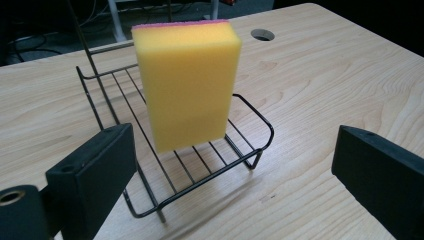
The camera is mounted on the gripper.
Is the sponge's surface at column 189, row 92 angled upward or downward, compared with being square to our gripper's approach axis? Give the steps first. Normal (right, down, forward): x=0.28, y=0.70, z=-0.65
Fingers: x=0.00, y=-0.30, z=0.95
Result: Down.
